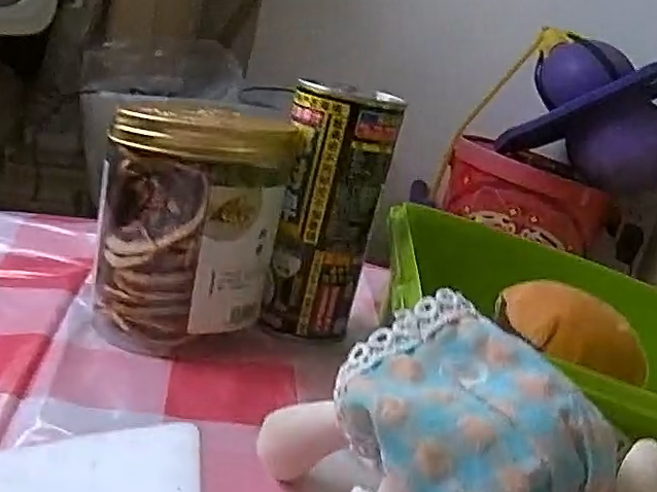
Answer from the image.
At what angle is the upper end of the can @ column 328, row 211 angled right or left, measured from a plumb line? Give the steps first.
Ends: upper column 356, row 87; lower column 301, row 337
Axis, lower to upper (right, down, forward): x=0.20, y=-0.94, z=-0.26
Up: x=0.21, y=-0.94, z=-0.29
Result: 0°
